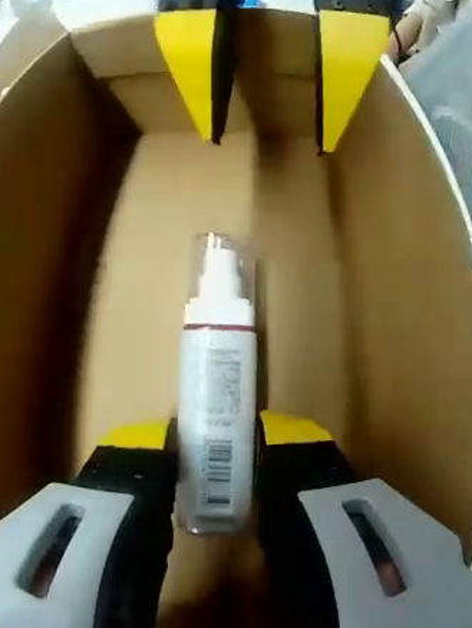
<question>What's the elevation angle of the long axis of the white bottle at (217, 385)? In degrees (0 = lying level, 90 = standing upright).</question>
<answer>6°</answer>
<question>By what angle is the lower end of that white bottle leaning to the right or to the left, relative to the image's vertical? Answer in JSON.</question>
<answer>{"direction": "left", "degrees": 2}</answer>
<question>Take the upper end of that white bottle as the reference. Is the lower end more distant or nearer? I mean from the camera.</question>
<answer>nearer</answer>
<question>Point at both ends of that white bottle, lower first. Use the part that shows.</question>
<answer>(211, 533) and (223, 234)</answer>
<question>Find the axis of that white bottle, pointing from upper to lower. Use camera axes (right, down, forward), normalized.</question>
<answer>x=-0.01, y=0.93, z=-0.37</answer>
